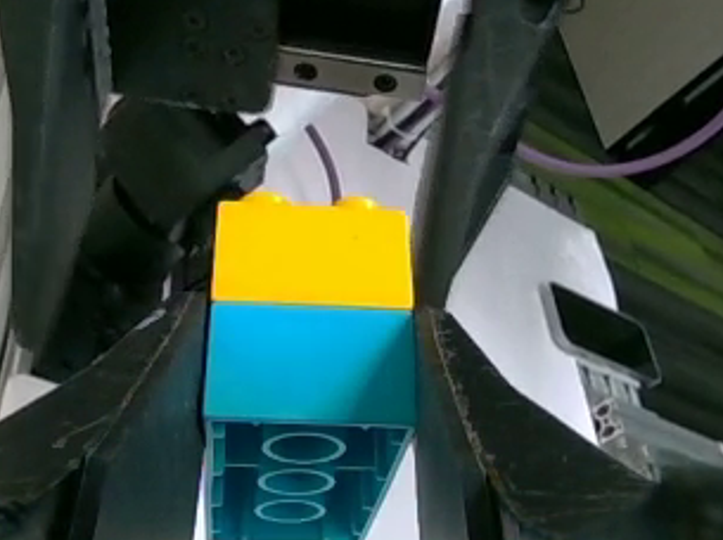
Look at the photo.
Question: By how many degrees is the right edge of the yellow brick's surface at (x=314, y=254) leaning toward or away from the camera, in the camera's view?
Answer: away by 6°

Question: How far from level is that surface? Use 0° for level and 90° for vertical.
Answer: 31°

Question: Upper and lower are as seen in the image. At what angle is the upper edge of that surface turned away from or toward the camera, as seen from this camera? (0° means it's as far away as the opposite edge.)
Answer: away by 34°

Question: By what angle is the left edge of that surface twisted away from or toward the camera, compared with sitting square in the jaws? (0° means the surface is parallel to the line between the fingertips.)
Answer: toward by 7°

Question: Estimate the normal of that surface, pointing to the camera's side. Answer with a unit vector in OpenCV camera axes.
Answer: [0.13, -0.54, -0.83]

